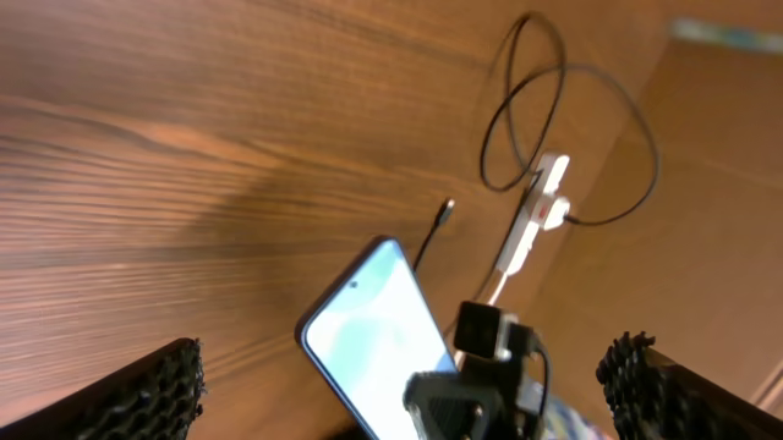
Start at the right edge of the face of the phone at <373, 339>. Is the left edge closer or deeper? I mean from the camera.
Closer
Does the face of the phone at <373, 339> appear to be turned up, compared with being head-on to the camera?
No
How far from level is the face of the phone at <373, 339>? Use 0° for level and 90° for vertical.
21°
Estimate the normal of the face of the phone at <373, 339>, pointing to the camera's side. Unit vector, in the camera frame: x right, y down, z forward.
x=0.73, y=0.09, z=-0.67
